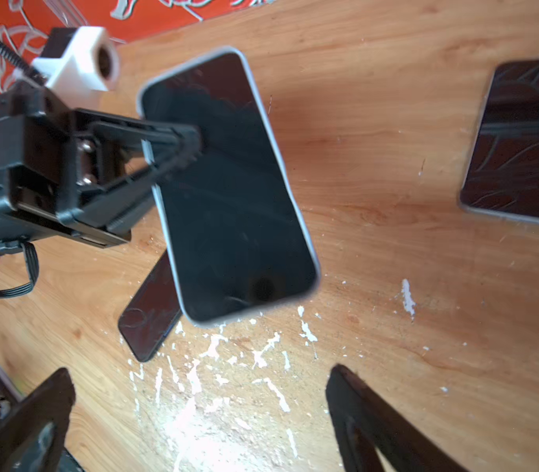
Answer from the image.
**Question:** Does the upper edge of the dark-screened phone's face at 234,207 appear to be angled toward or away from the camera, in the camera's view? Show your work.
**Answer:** Normal (right, down, forward): x=0.01, y=-0.19, z=-0.98
Result: away from the camera

